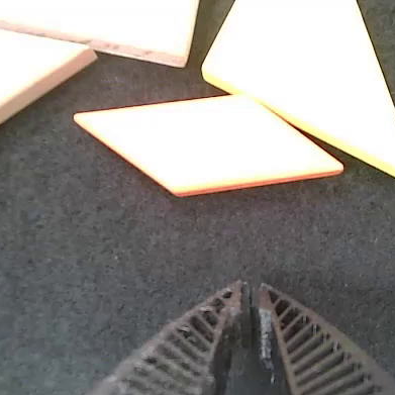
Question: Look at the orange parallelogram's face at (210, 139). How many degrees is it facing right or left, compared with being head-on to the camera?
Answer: 2° left

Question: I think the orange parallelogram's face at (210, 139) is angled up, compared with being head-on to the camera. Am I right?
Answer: yes

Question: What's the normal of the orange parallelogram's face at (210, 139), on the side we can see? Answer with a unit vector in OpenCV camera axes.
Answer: [-0.06, -0.19, -0.98]

